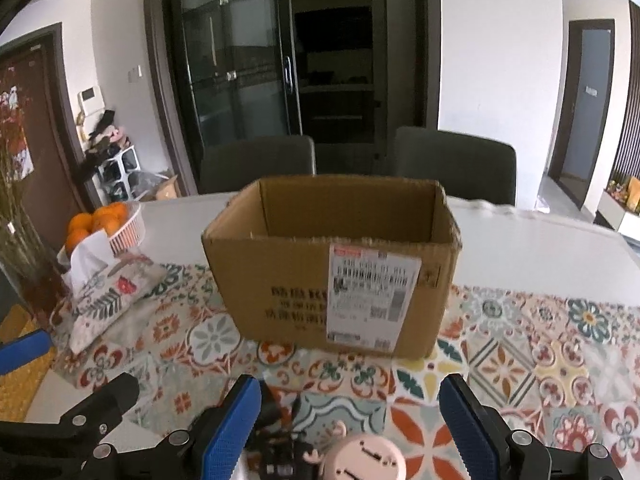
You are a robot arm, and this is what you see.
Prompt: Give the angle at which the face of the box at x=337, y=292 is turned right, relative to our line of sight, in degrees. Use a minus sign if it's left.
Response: -14

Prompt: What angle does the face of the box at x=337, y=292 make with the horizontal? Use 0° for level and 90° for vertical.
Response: 89°.

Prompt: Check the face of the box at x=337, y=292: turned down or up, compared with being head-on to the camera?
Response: Down.

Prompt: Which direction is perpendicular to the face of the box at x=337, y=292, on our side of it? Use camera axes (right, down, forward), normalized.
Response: [-0.22, 0.55, -0.81]

